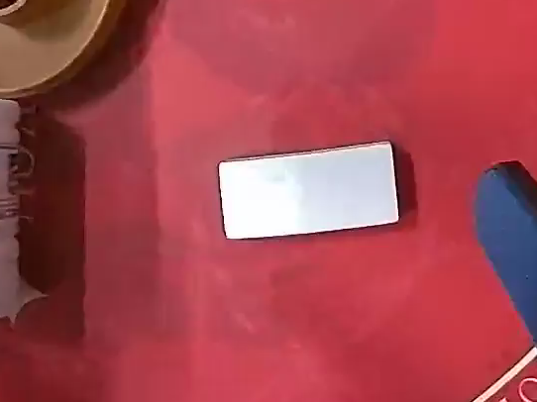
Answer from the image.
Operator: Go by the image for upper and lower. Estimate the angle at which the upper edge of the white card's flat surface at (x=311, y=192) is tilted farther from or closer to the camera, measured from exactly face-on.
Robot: closer by 7°
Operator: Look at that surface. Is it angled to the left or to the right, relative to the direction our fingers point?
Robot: left
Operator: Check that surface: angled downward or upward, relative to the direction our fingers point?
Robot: up
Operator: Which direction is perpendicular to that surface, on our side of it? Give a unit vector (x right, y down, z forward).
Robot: (-0.13, 0.13, -0.98)
